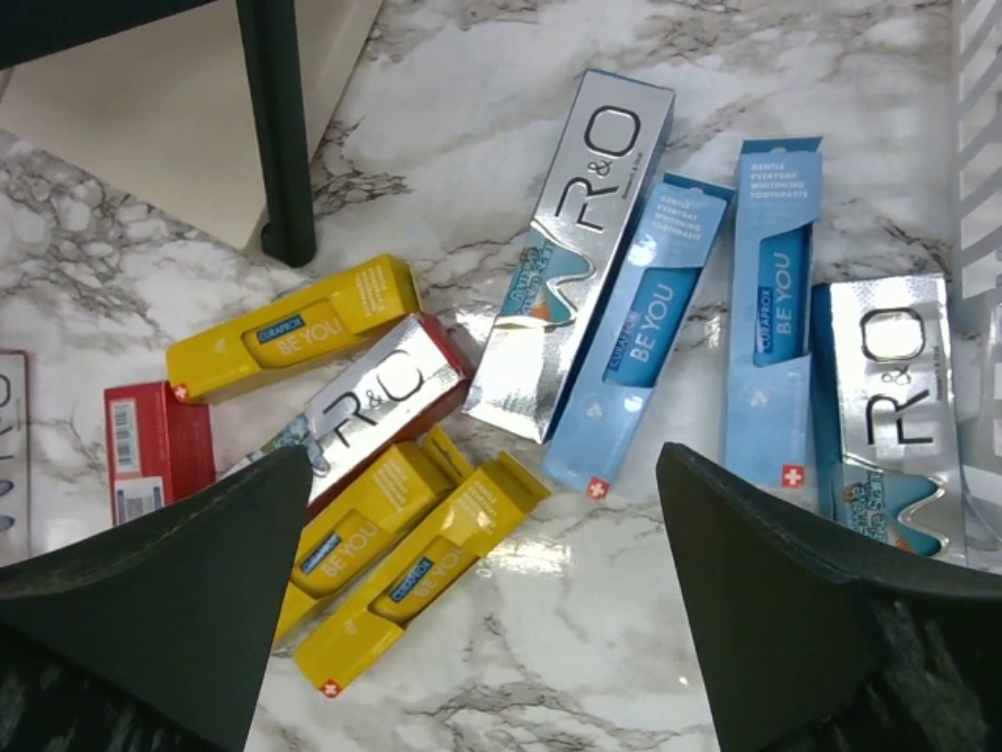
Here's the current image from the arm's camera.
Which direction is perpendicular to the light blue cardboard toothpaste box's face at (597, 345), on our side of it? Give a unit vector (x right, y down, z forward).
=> x=-0.24, y=-0.03, z=-0.97
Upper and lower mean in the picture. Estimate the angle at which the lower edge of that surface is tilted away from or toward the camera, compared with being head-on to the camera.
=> Toward the camera by 4°
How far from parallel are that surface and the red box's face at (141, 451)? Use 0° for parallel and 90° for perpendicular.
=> 1°
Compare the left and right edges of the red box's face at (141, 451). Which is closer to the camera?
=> The right edge
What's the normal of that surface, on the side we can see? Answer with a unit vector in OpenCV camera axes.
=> x=-0.25, y=-0.03, z=-0.97
